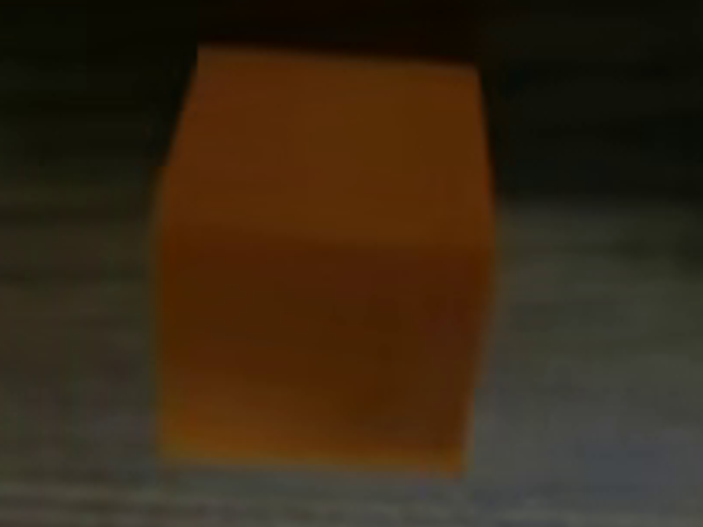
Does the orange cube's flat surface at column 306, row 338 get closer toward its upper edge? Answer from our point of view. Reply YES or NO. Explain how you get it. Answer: Normal (right, down, forward): (-0.05, 0.57, -0.82)
Result: YES
